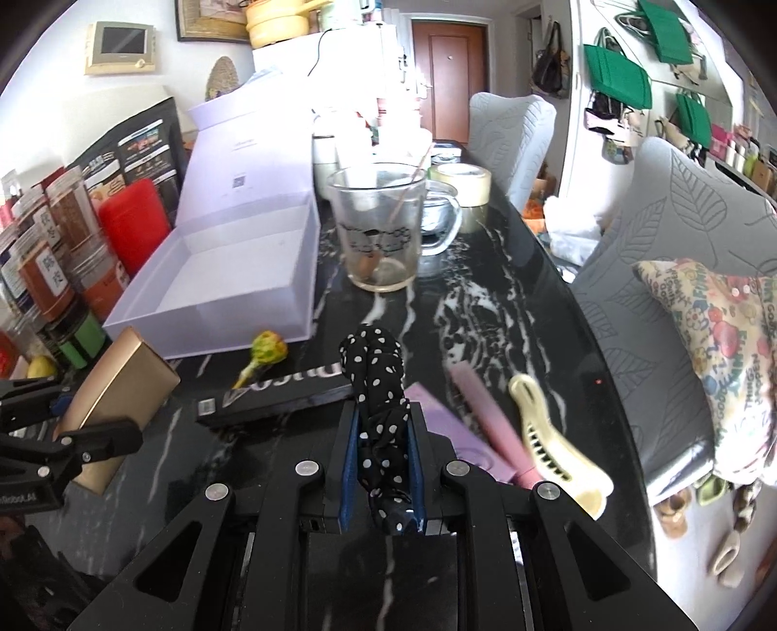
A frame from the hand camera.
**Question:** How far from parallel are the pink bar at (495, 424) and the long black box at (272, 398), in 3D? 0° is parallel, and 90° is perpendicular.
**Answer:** 89 degrees

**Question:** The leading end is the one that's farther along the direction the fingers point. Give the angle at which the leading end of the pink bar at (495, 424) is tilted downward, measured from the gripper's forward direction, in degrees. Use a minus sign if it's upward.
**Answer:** -28

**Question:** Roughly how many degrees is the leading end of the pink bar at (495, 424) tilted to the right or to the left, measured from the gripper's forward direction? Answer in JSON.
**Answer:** {"direction": "left", "degrees": 21}

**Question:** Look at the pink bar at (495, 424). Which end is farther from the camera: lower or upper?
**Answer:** upper

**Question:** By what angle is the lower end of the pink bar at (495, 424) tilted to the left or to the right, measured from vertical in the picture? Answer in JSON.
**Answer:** {"direction": "right", "degrees": 32}

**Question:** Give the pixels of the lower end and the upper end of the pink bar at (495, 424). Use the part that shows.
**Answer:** (532, 486) and (455, 362)

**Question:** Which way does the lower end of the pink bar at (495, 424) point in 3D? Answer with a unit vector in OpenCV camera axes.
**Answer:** (0.34, 0.60, -0.72)

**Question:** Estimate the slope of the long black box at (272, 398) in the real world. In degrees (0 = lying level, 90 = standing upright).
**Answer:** 2 degrees

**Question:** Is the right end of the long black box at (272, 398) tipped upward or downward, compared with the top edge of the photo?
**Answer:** up

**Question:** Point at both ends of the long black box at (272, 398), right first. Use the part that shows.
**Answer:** (348, 375) and (196, 419)

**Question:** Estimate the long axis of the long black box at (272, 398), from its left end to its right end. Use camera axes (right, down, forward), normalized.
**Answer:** (0.94, -0.28, 0.18)

